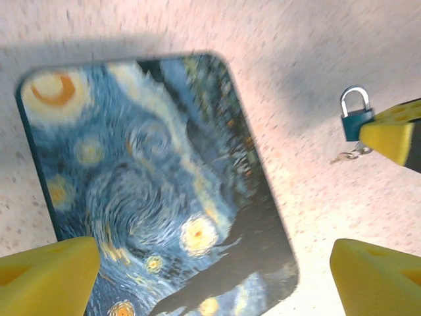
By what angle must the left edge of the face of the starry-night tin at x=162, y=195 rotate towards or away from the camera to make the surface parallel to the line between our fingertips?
Turn it away from the camera by 24°.
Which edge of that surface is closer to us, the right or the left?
Left.
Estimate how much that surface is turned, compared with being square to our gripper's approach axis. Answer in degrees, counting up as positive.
39
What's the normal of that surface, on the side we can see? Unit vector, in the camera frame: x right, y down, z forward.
[0.39, -0.18, -0.90]
